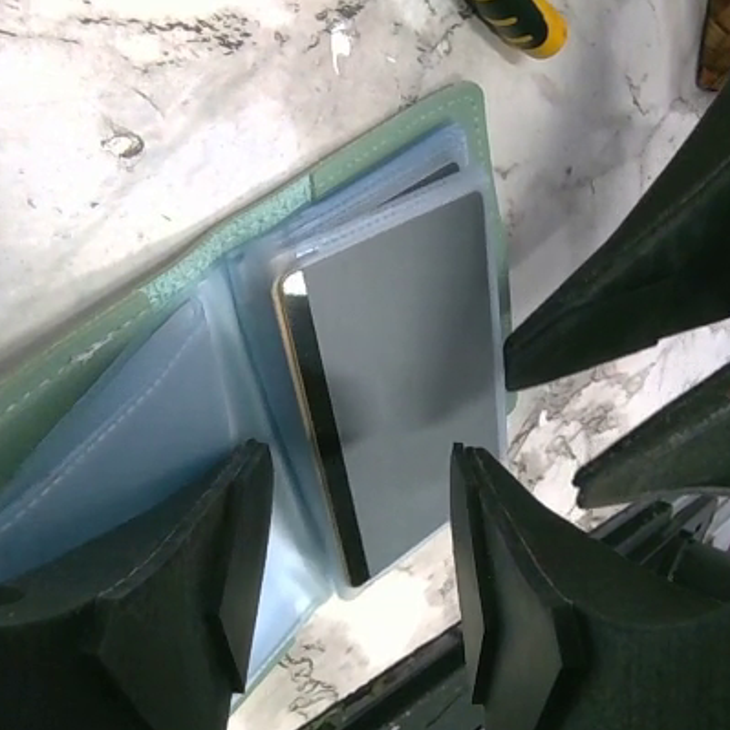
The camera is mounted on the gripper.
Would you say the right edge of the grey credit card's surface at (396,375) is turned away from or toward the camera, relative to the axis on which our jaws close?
Away from the camera.
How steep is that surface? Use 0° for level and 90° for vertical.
7 deg.
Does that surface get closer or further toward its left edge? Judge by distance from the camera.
Closer.
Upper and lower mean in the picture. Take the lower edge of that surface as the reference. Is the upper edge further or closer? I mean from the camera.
Closer.
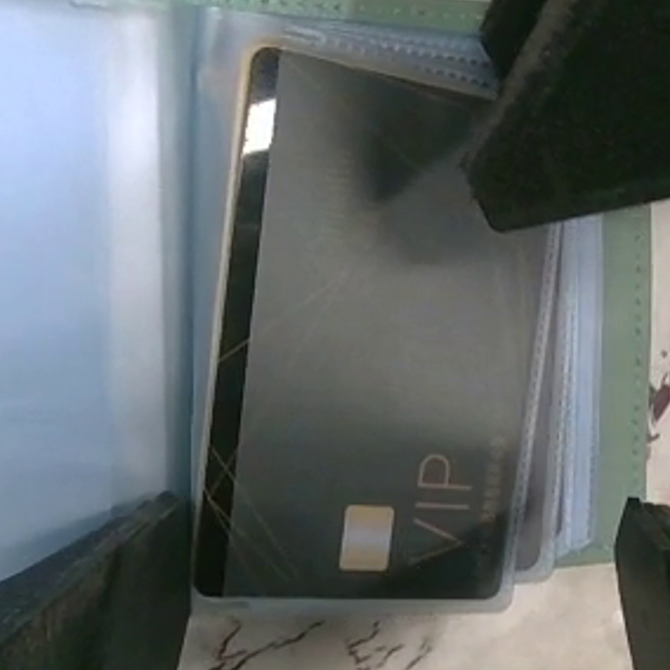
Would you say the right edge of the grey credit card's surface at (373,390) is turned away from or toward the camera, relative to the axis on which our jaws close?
Away from the camera.
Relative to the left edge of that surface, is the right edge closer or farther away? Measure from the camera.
Farther away.
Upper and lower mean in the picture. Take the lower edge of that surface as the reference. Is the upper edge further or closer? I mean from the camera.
Closer.
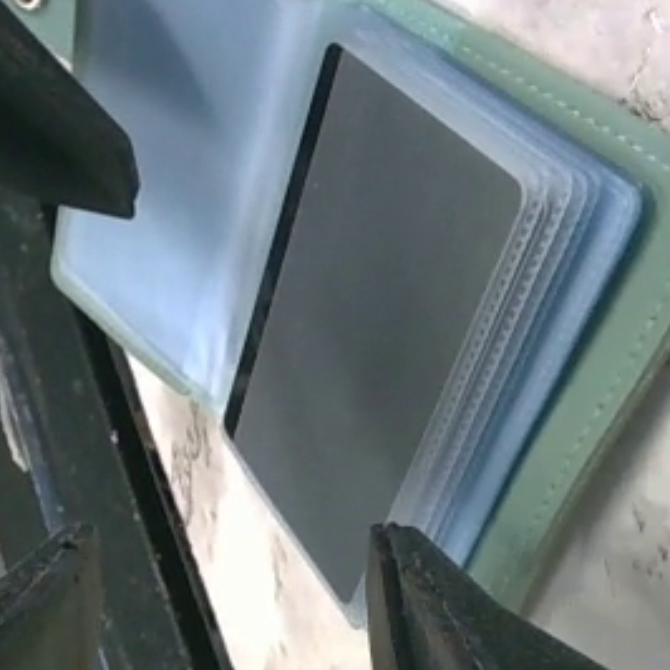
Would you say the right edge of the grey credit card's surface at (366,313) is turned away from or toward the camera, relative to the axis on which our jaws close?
Toward the camera.
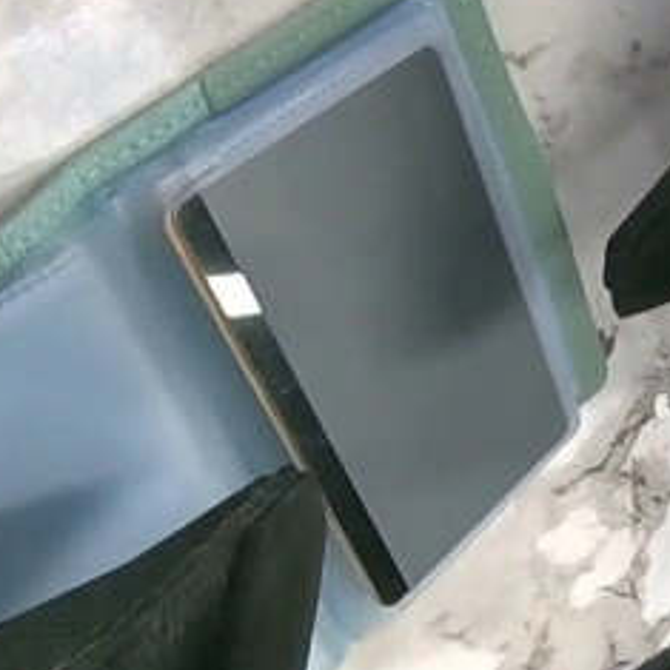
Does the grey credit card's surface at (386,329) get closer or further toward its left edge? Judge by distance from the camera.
Closer.
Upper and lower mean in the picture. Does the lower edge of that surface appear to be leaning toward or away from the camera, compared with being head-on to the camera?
Away from the camera.
